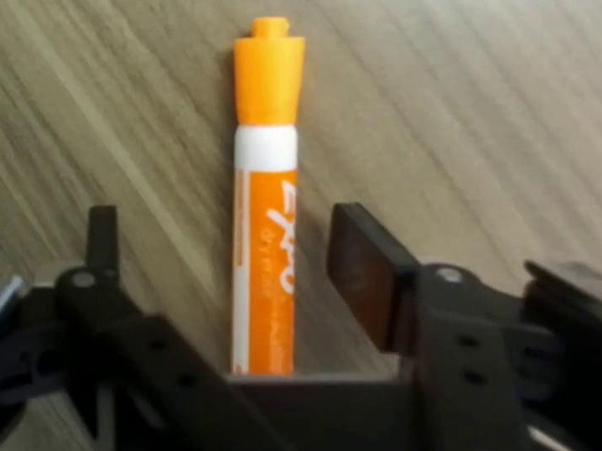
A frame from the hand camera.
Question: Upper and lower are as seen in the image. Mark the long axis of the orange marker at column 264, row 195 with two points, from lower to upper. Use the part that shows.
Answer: column 260, row 375 and column 269, row 17

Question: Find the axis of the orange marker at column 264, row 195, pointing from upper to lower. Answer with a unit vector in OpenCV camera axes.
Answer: (-0.04, 0.97, 0.24)

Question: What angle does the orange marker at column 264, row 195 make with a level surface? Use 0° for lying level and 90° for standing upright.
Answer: 0 degrees

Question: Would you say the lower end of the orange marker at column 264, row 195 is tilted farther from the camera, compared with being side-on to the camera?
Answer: Yes

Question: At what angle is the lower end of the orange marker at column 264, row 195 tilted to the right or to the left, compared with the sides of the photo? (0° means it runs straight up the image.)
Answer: To the left by 1 degree

